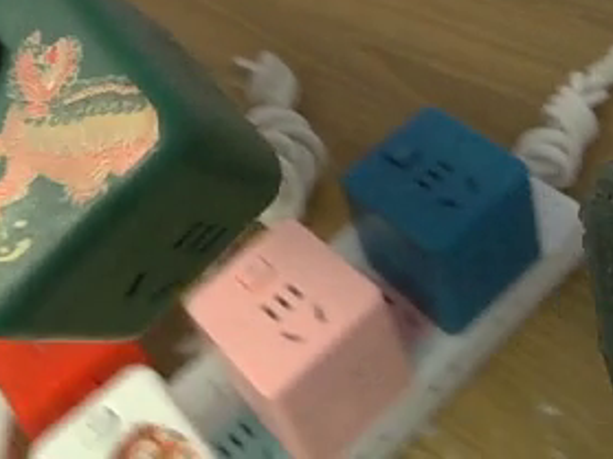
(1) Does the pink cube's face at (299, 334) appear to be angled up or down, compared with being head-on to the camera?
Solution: Up
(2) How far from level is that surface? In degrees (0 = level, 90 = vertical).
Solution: 1 degree
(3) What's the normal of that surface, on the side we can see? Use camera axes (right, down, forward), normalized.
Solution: x=-0.23, y=-0.60, z=-0.76
